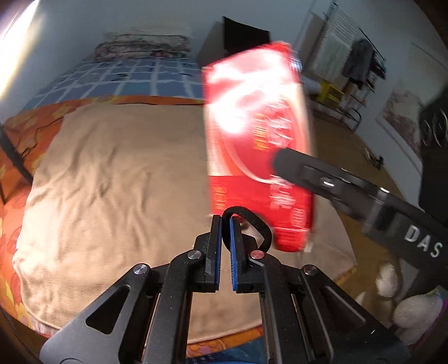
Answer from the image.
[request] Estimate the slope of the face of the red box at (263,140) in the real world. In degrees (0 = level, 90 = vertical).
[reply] 67°
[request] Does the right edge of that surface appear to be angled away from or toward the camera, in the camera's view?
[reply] toward
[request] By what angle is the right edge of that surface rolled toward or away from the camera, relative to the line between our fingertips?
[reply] 34° toward
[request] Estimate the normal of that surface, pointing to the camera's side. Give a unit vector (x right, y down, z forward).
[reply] [-0.55, 0.10, -0.83]
